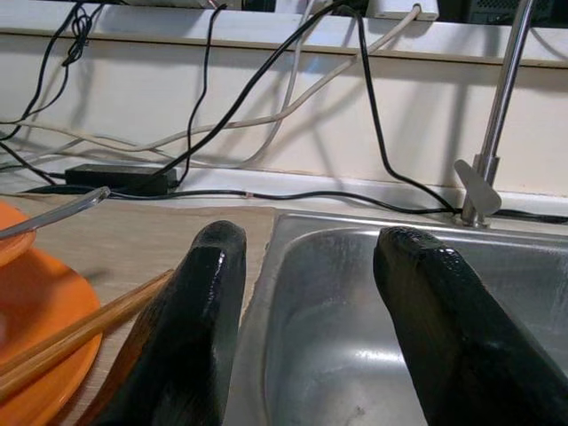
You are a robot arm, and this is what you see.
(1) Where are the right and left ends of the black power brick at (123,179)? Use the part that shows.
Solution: (175,187) and (65,170)
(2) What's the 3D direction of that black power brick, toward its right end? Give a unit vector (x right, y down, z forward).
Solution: x=0.99, y=0.15, z=0.01
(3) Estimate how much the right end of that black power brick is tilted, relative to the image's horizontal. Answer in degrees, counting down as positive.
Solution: 9
